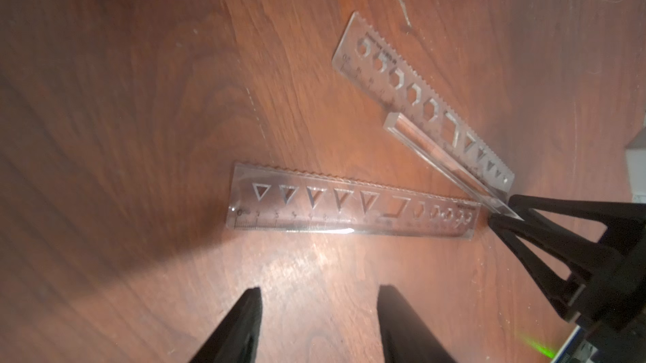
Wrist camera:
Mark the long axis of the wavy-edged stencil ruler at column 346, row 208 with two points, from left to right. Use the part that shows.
column 229, row 196 and column 480, row 223
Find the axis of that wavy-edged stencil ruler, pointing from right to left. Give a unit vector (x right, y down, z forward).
(-0.88, -0.13, -0.46)
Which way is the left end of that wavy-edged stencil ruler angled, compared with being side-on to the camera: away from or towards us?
towards
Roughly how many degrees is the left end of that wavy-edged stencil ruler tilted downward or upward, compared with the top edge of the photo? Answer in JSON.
{"direction": "up", "degrees": 6}
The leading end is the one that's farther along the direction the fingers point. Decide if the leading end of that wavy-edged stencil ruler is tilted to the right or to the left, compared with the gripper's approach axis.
right
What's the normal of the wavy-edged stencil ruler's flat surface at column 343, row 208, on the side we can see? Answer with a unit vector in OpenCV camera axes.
(0.42, 0.24, -0.88)
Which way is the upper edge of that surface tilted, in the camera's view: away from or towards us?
towards
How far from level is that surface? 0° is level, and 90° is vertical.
0°
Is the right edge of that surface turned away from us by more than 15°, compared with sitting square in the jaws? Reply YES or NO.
YES
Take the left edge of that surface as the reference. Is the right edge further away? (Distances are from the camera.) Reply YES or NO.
YES
